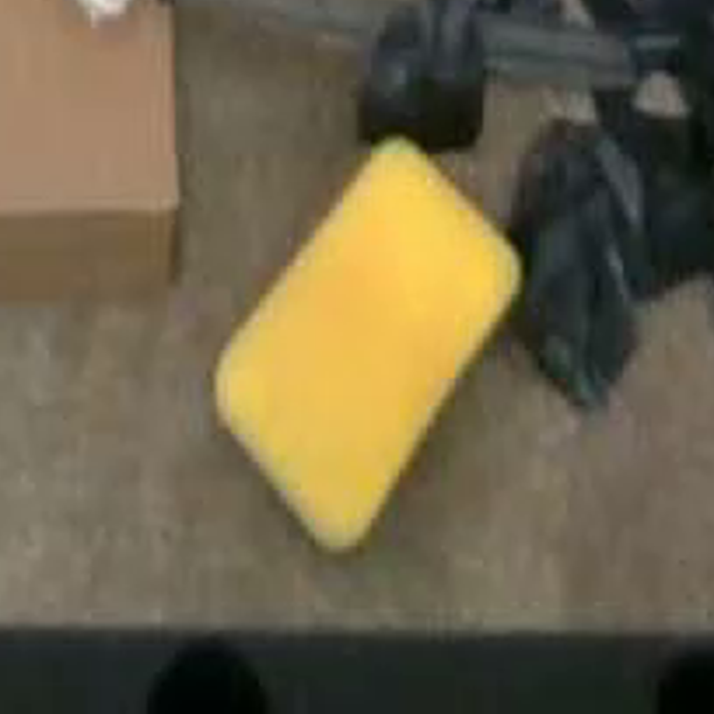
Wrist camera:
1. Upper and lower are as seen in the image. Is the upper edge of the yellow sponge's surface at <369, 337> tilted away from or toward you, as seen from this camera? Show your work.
Normal (right, down, forward): (0.21, -0.23, -0.95)
Result: Away
